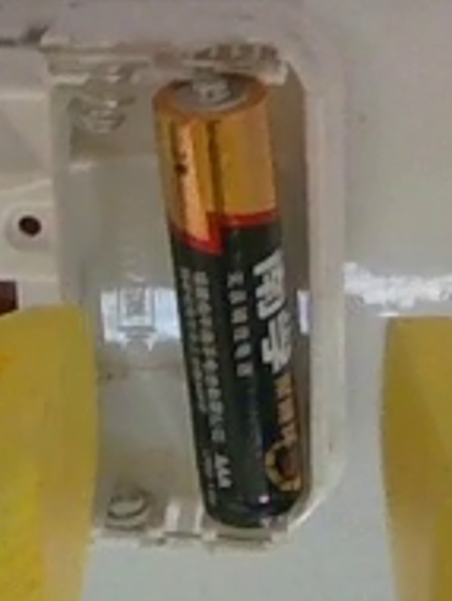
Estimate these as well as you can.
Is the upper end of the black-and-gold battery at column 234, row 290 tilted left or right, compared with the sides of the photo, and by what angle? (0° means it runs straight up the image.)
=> left by 6°
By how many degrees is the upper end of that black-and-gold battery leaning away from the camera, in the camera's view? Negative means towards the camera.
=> -33
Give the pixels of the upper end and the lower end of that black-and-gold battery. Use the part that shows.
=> column 212, row 74 and column 258, row 527
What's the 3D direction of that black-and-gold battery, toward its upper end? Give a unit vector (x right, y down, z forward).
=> [-0.09, -0.84, -0.53]
